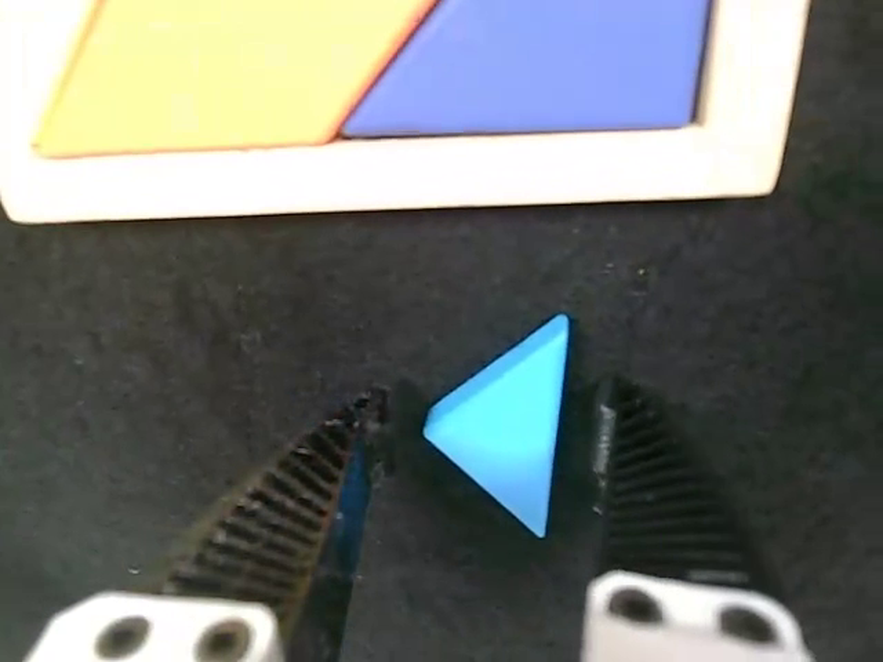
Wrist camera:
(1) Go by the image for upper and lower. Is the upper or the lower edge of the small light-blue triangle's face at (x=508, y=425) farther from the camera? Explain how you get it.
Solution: Normal (right, down, forward): (-0.13, 0.44, -0.89)
Result: Lower
